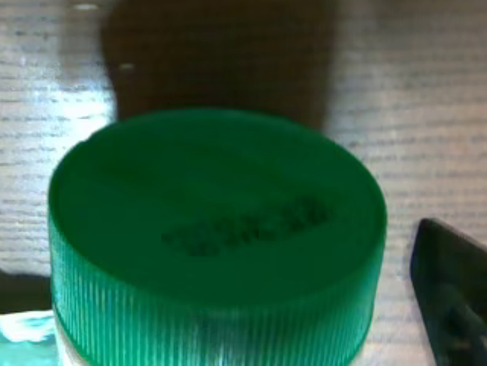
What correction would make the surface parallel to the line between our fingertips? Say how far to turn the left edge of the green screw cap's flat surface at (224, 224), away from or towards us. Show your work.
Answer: Normal (right, down, forward): x=0.10, y=-0.79, z=-0.60
Line between the fingertips: x=0.99, y=0.00, z=0.12
Result: Turn it 2 degrees away from us.
